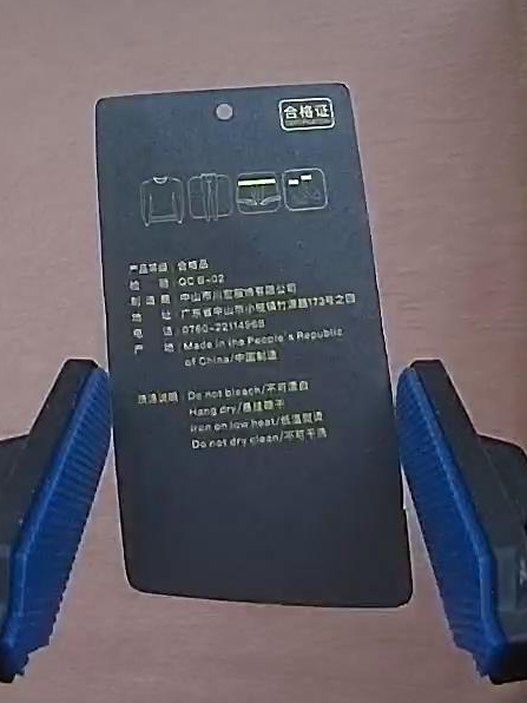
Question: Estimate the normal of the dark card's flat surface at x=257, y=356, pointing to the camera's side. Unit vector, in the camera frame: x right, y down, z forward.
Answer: x=0.00, y=-0.04, z=-1.00

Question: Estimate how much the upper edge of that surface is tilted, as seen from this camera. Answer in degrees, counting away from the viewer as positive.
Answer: 2

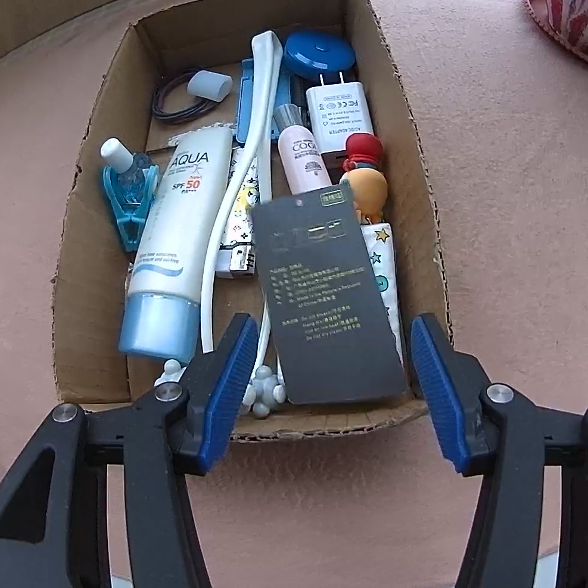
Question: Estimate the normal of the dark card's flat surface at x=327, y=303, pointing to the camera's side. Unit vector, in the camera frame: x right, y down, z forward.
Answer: x=-0.15, y=-0.19, z=-0.97

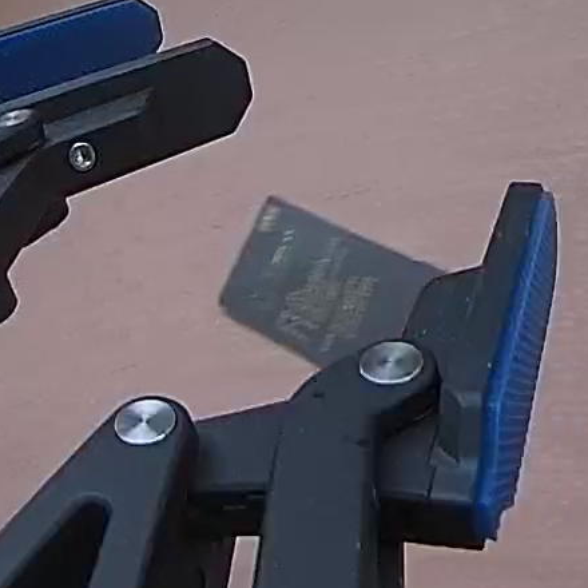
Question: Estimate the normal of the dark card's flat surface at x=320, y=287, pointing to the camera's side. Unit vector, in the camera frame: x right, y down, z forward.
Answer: x=-0.65, y=-0.22, z=-0.73

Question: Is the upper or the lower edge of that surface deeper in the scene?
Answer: upper

